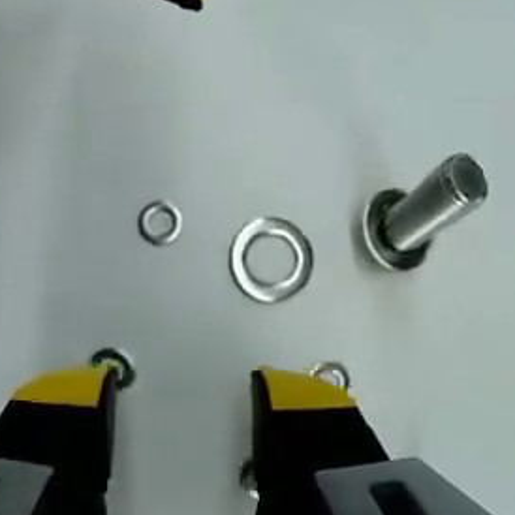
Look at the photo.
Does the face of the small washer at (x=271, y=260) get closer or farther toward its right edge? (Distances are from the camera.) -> farther
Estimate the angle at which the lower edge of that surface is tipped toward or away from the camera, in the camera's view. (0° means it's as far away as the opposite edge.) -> toward the camera by 14 deg
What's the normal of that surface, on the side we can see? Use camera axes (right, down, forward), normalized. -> (0.14, -0.24, -0.96)
